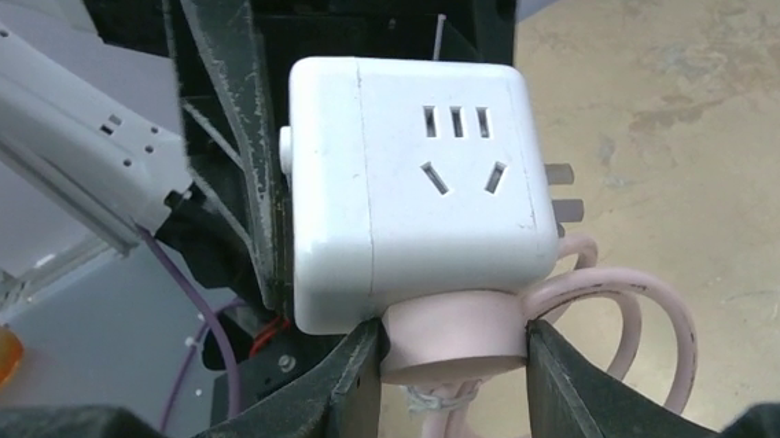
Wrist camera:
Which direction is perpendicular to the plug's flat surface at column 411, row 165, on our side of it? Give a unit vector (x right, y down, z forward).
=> [0.14, -0.37, -0.92]
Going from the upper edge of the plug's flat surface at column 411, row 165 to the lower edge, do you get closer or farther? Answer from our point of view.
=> closer
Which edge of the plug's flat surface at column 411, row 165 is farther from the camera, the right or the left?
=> right
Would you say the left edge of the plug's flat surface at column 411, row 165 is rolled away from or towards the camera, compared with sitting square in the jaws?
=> towards
